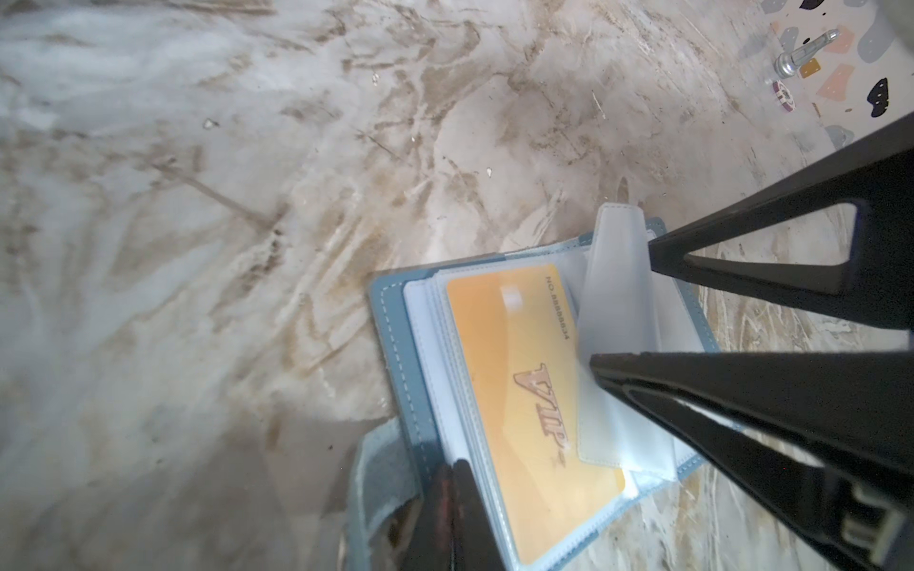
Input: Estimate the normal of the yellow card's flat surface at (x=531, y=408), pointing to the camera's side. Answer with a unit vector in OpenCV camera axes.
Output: [0.41, -0.29, -0.86]
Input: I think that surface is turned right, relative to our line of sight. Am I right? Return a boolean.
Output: true
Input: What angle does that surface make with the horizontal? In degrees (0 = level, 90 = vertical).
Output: 2°
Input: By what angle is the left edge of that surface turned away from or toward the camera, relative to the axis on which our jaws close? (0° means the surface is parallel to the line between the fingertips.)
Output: toward the camera by 23°
